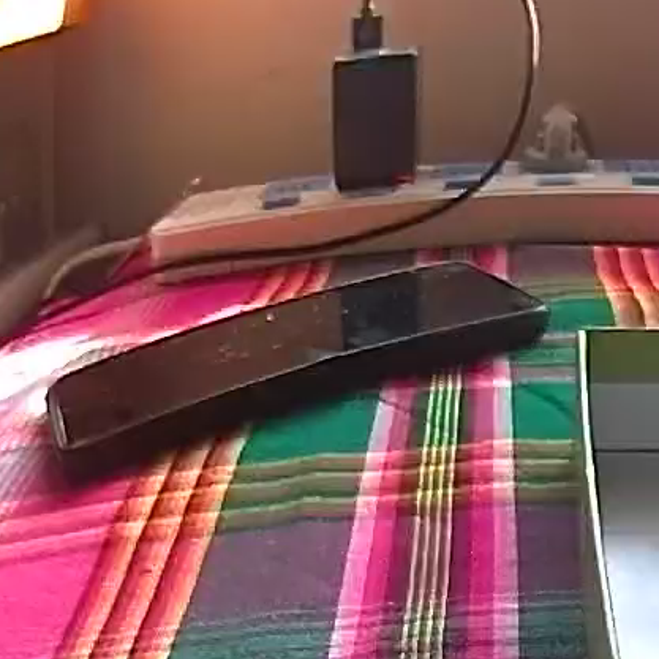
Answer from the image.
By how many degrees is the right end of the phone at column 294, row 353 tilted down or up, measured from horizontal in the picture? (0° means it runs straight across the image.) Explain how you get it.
Ends: right column 545, row 294; left column 52, row 438
Result: 16 degrees up.

